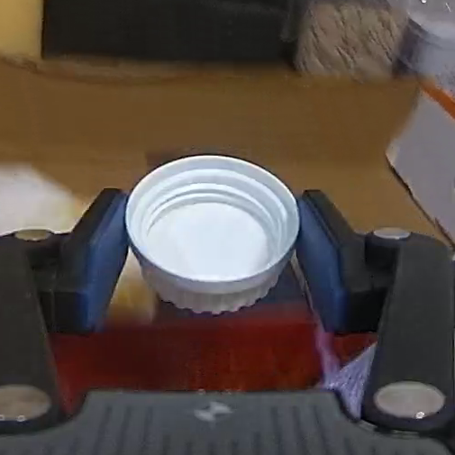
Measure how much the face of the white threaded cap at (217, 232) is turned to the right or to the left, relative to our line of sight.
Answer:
right by 4 deg
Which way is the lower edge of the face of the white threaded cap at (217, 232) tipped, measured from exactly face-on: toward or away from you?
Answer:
toward
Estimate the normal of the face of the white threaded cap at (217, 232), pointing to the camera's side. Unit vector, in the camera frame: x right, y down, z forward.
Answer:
(0.07, -0.56, -0.83)
